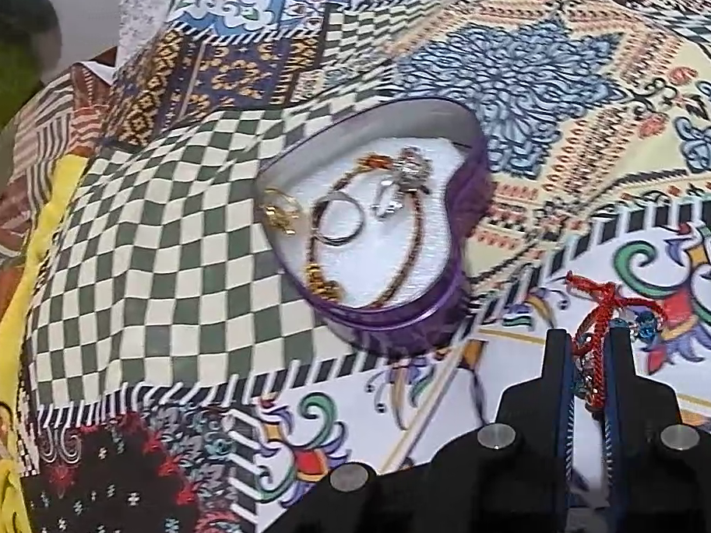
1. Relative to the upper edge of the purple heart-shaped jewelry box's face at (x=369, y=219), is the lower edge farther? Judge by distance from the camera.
no
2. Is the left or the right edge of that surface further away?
left
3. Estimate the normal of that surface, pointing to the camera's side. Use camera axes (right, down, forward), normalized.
[-0.34, -0.45, -0.83]
